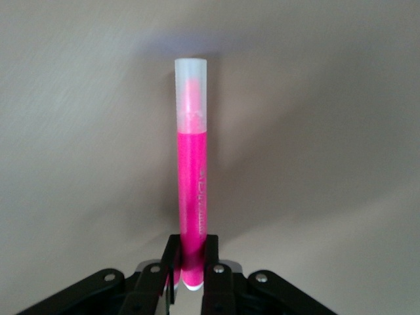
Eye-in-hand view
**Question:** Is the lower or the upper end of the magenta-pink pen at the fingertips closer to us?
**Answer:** the upper end

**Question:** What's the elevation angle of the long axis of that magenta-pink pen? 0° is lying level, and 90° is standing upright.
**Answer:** 7°

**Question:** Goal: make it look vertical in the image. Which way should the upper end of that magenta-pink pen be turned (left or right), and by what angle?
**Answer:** 0°

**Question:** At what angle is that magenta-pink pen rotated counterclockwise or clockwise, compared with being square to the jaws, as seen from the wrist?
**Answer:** clockwise by 1°

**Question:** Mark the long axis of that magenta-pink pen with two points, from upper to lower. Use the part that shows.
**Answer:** (191, 58) and (192, 290)

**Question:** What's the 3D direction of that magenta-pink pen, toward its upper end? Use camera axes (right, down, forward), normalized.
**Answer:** [0.01, -0.97, -0.23]

